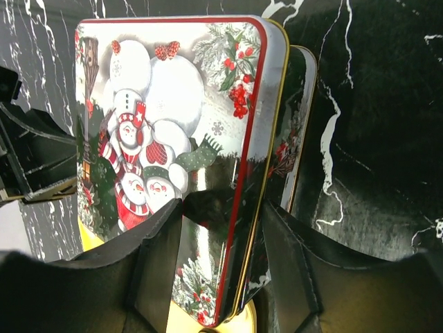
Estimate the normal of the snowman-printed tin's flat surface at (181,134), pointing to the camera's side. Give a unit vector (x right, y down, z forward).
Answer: (-0.62, 0.14, -0.77)
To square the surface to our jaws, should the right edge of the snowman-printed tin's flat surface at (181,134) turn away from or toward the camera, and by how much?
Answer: turn it 37 degrees away from the camera
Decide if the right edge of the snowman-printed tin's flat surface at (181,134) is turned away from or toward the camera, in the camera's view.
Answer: toward
